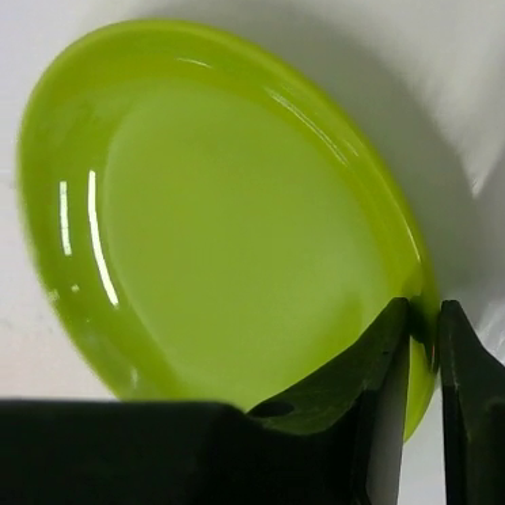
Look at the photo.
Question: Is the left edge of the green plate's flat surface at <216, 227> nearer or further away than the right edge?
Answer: Further away.

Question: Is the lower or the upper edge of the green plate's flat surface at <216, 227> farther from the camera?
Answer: Lower.

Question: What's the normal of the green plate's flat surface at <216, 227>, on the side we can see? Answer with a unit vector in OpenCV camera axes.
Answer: [-0.60, 0.37, -0.71]

